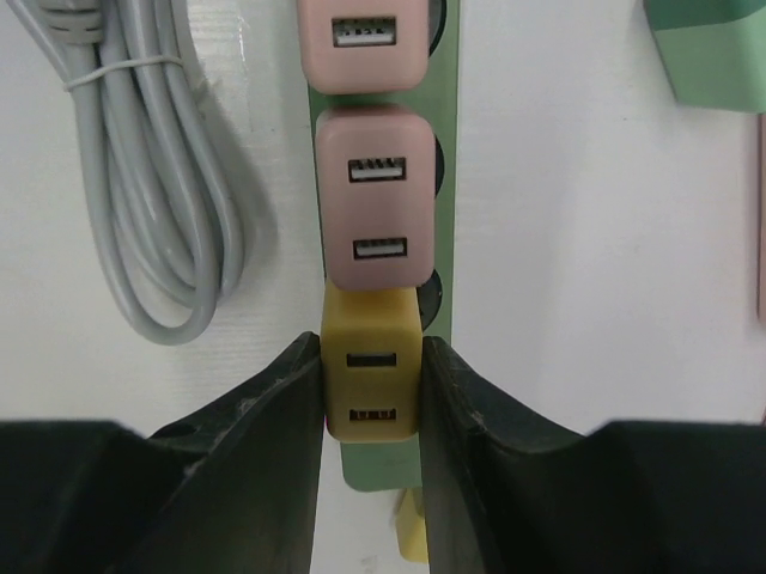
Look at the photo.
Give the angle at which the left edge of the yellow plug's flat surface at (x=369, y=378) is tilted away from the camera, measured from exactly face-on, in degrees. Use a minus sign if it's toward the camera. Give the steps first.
Normal (right, down, forward): (0.06, 0.38, -0.92)
Result: -2

